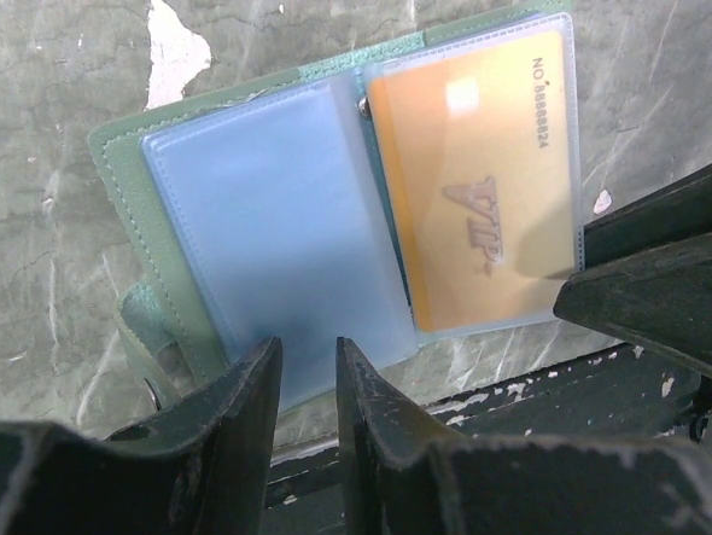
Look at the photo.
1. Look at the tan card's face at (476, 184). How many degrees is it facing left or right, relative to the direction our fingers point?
1 deg left
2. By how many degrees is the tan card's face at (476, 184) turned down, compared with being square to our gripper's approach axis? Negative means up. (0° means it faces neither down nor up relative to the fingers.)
-27
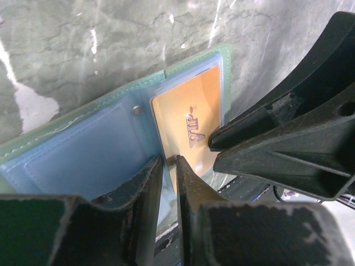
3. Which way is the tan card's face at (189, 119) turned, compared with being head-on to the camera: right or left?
right
